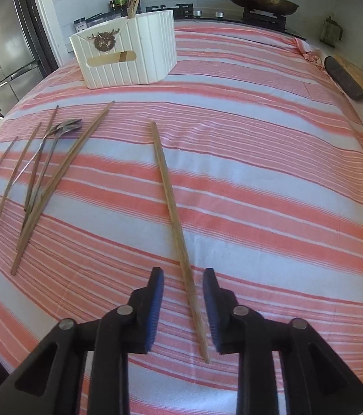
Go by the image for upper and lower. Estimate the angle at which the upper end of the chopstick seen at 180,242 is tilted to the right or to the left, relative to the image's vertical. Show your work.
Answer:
Ends: upper 153,120; lower 208,362
Result: 13 degrees to the left
